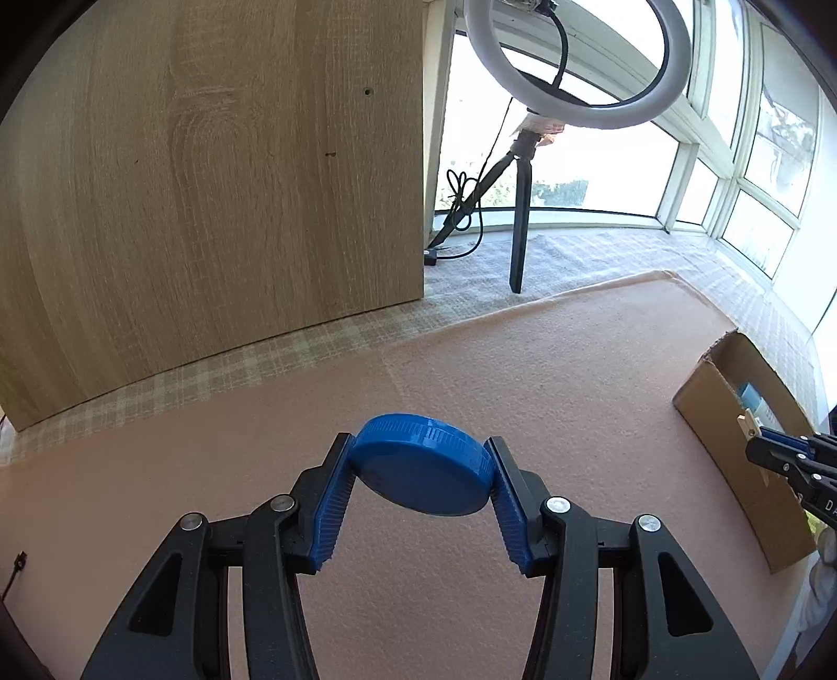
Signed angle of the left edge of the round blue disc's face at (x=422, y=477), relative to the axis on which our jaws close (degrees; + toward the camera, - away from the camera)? -14
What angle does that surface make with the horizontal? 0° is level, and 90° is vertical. 84°
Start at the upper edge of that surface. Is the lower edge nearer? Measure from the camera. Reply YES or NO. NO
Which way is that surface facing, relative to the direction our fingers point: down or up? down
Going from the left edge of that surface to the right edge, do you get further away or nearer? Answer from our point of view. nearer
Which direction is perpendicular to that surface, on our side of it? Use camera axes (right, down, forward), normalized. x=-0.24, y=0.56, z=-0.79
